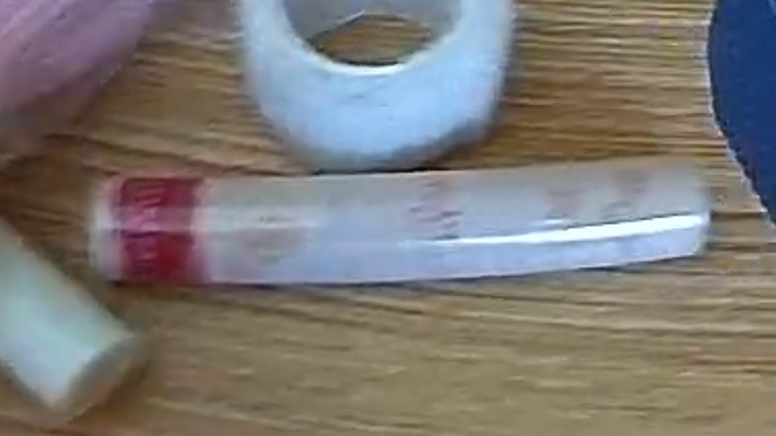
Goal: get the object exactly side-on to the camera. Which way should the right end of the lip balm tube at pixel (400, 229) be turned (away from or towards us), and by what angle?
turn it 1 degree towards us
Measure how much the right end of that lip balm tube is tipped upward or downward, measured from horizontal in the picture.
2 degrees up
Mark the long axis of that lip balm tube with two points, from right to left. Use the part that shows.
(709, 206) and (89, 227)
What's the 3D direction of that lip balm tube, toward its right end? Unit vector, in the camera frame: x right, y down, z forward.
(1.00, -0.02, 0.01)
